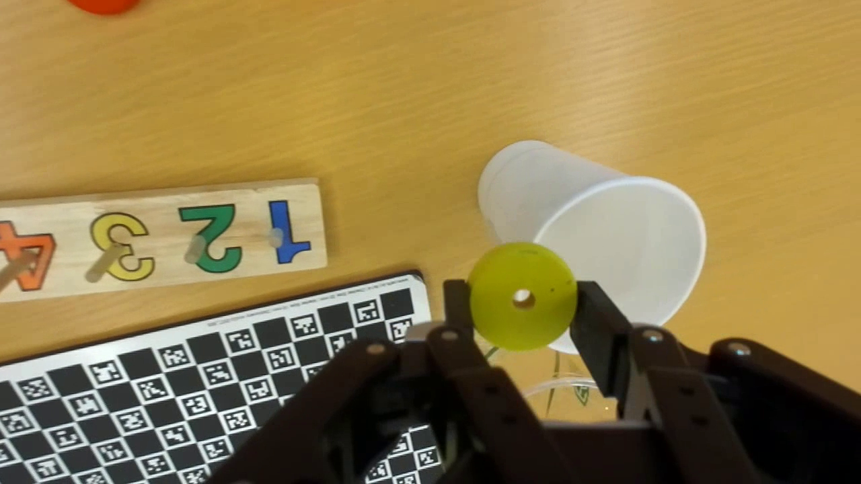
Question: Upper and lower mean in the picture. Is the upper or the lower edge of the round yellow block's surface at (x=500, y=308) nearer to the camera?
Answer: Upper.

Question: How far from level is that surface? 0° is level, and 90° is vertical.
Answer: 19°.

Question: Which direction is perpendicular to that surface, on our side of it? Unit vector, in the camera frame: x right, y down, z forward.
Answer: (-0.01, 0.18, -0.98)

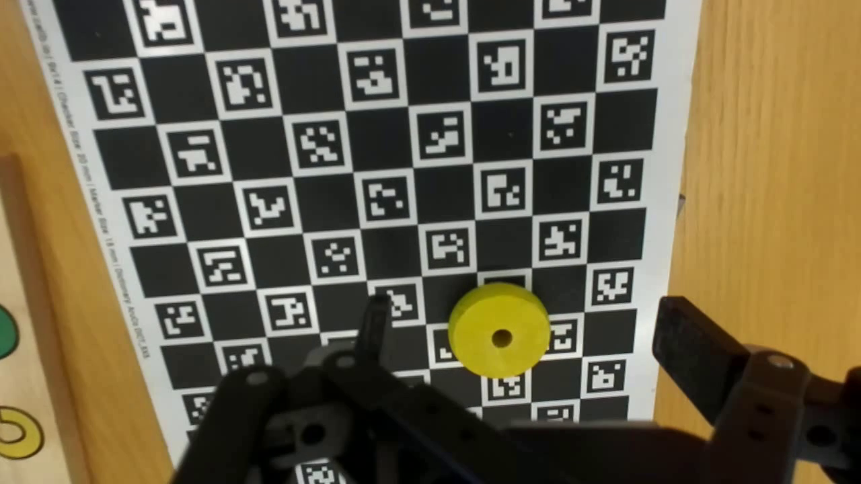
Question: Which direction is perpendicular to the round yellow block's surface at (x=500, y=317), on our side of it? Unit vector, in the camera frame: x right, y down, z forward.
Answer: (0.04, 0.33, -0.94)

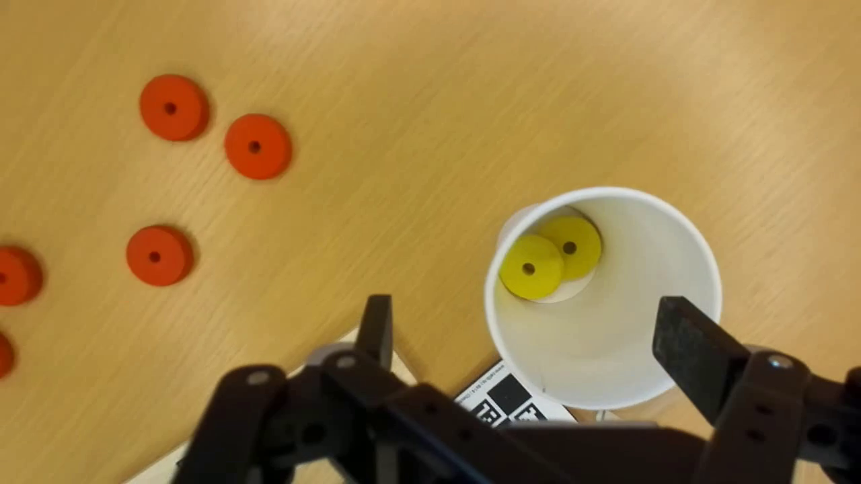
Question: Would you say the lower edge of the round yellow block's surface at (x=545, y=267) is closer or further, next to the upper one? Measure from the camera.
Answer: Further.

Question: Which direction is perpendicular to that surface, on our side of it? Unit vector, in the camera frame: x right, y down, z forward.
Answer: (-0.18, 0.12, -0.98)

